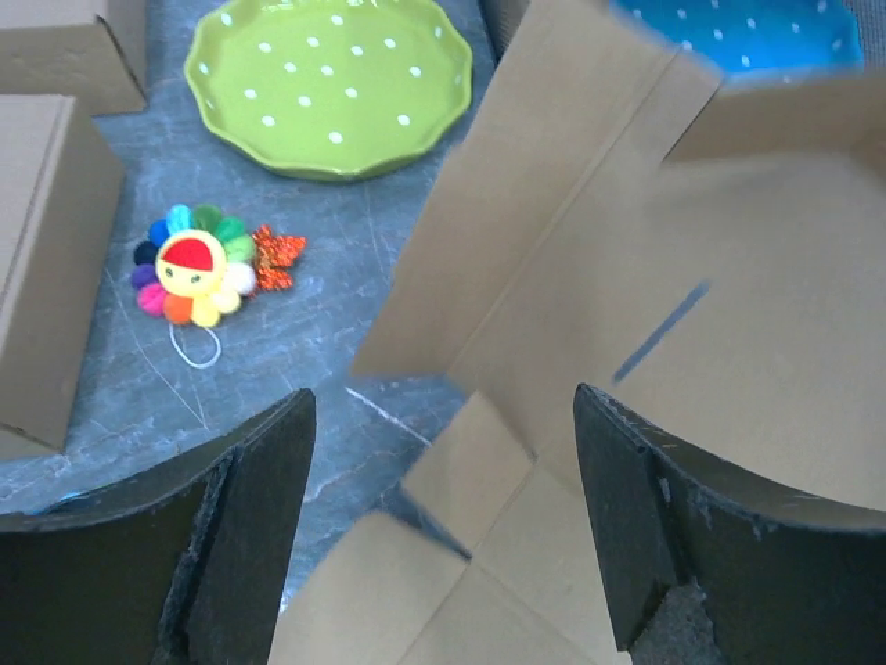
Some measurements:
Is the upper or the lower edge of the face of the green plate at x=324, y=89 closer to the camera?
lower

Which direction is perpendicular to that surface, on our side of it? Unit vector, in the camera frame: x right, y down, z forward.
x=0.07, y=-0.41, z=-0.91

